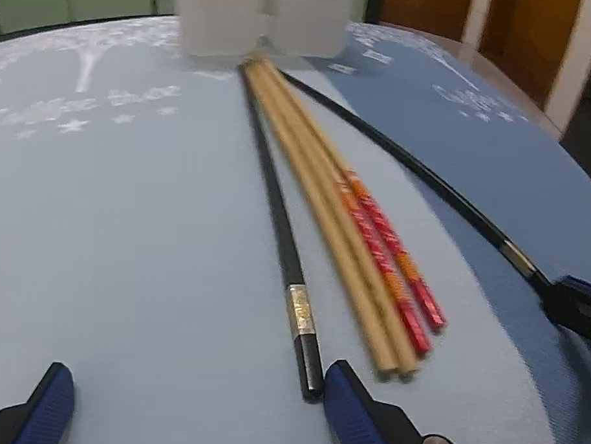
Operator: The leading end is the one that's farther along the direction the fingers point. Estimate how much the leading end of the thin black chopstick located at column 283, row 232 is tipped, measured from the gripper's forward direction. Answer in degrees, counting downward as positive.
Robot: -35
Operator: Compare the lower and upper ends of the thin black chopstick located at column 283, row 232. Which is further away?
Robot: Upper.
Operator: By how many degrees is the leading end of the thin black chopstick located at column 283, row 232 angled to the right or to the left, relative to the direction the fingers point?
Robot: Left by 1°.
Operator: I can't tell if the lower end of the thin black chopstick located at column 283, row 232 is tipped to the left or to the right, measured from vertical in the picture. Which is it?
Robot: Right.
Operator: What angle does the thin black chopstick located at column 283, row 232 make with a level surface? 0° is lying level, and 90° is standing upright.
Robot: 1°.
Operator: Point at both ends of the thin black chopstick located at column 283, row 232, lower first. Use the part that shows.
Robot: column 315, row 400 and column 240, row 66
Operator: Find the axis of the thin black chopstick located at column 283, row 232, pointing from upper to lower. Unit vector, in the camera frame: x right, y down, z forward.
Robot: [0.18, 0.70, -0.69]
